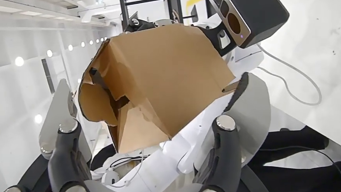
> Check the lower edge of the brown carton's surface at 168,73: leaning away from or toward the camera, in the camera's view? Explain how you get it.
Normal (right, down, forward): (0.52, -0.36, -0.78)
Result: Toward the camera.
